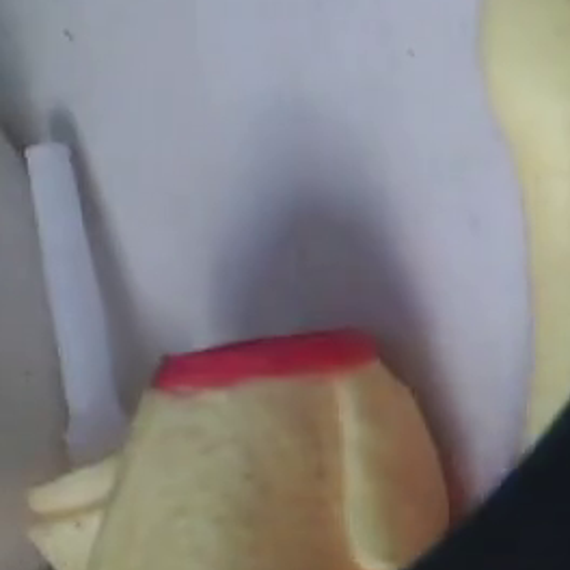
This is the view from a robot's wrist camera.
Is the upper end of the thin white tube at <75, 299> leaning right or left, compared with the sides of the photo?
Left
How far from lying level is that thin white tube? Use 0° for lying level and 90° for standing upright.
8 degrees
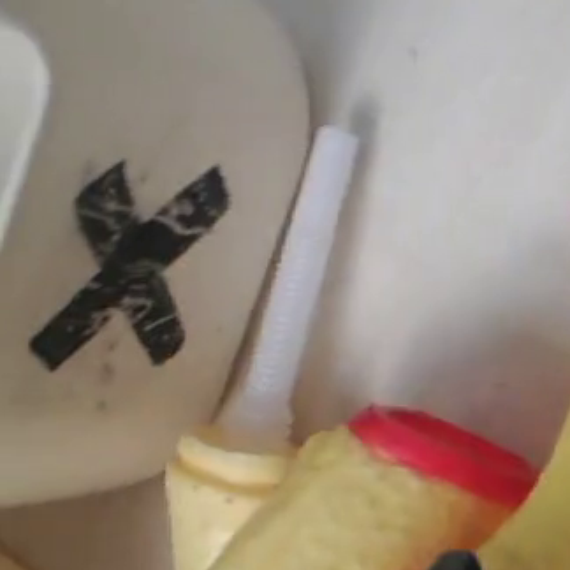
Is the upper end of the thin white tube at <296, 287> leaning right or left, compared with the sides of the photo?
Right
